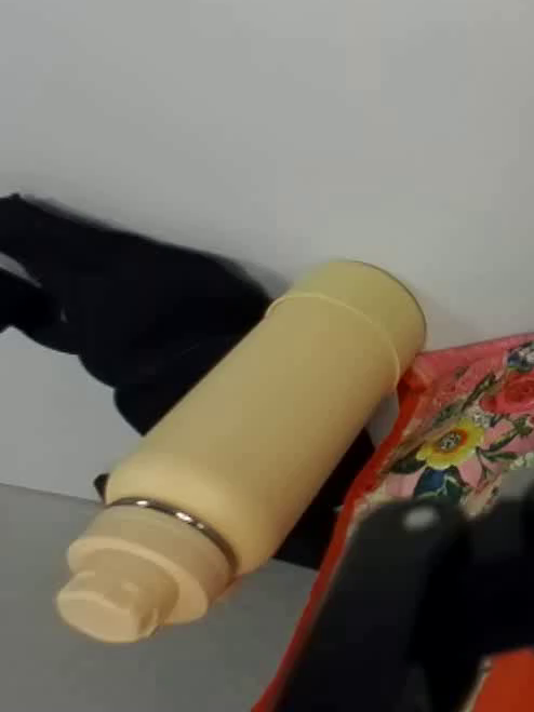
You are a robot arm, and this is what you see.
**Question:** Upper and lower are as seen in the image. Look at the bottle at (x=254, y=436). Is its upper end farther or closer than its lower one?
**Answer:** Farther

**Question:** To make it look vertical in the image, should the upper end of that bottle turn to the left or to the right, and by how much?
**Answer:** Turn it left by 39 degrees

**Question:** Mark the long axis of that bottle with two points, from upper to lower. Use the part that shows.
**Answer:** (x=386, y=271) and (x=93, y=639)

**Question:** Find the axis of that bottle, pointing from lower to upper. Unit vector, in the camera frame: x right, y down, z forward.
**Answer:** [0.51, -0.67, 0.55]

